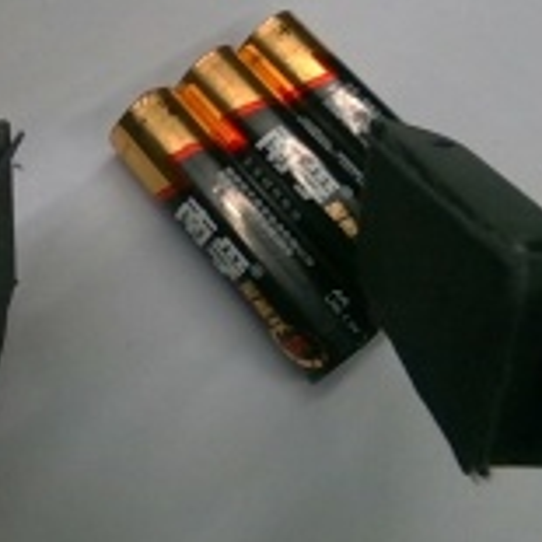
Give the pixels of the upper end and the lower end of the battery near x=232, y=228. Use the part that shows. x=133, y=102 and x=339, y=364
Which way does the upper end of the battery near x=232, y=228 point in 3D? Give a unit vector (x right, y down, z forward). x=-0.61, y=-0.79, z=0.09
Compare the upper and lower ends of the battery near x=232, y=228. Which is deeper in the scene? Upper.
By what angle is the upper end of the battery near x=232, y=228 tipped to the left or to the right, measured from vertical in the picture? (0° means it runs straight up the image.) 38° left.
